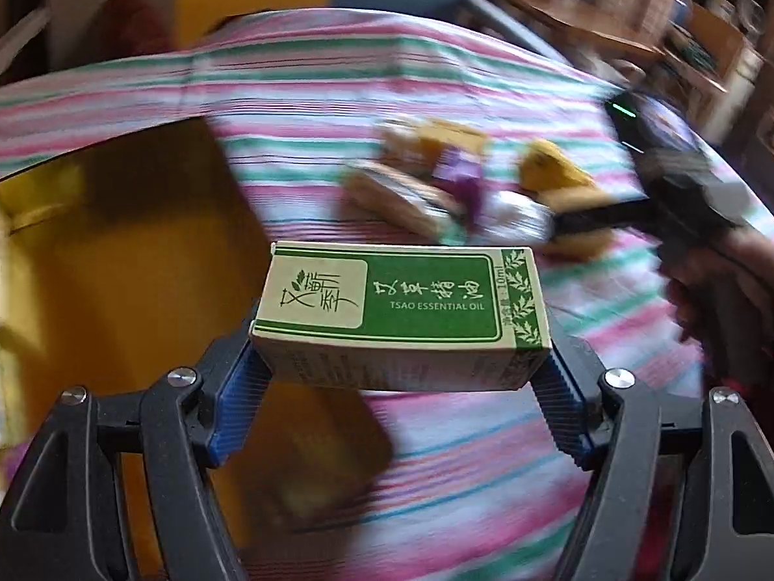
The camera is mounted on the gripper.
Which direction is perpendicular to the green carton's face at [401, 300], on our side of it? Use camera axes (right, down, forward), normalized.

[0.01, -0.51, -0.86]

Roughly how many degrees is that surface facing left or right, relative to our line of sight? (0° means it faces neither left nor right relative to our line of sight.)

2° right

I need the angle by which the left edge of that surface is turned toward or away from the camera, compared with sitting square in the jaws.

1° toward

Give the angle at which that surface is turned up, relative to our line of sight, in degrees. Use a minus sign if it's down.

29

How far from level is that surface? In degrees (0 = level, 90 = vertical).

10°

